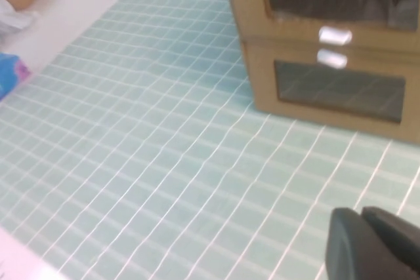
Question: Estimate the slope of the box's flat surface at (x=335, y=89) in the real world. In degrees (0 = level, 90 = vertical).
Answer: 90°

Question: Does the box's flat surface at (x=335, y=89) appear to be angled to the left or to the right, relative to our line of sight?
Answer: Left

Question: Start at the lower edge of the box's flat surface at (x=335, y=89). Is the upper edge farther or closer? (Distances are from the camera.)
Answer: Closer

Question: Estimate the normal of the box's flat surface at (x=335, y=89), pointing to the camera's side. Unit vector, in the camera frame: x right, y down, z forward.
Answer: x=-0.54, y=0.70, z=-0.47

